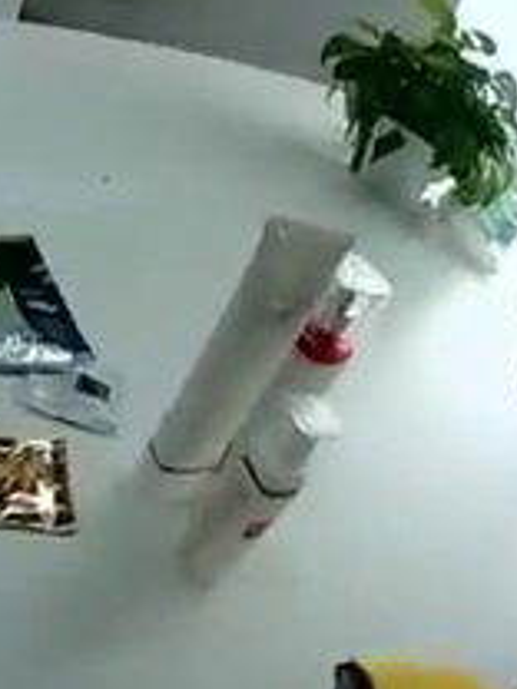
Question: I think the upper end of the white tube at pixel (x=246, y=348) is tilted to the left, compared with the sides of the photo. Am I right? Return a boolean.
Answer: False

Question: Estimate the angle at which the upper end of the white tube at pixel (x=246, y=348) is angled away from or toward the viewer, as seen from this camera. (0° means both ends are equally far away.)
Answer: Toward by 31°.

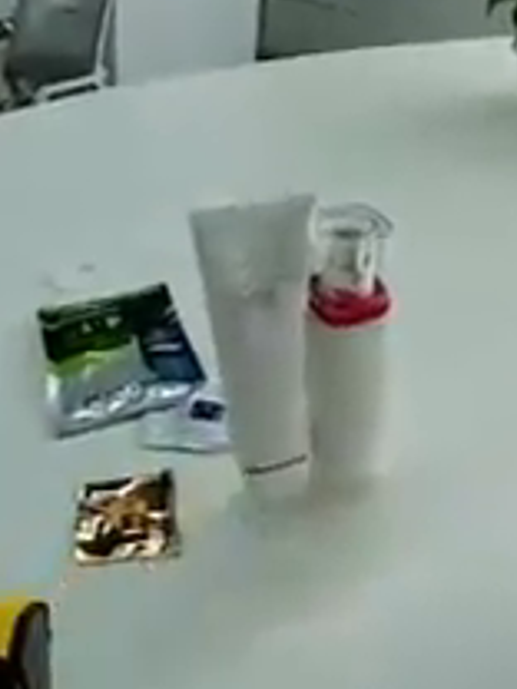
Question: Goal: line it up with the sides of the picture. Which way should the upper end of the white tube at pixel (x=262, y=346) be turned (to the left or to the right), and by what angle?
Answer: Turn it right by 6°.

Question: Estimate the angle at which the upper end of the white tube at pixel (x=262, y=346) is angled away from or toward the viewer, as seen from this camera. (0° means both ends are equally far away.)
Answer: Toward by 36°.

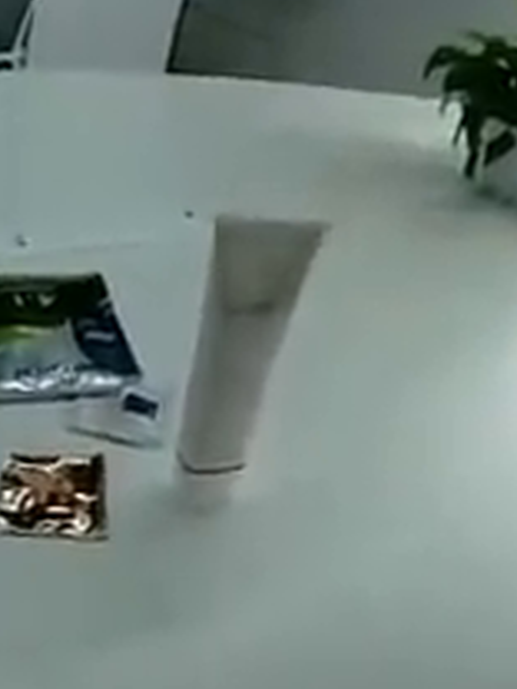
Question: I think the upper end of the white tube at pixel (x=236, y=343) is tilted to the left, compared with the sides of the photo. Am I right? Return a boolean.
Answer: False

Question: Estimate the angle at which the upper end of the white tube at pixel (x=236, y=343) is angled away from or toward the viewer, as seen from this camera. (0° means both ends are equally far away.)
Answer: Toward by 33°.

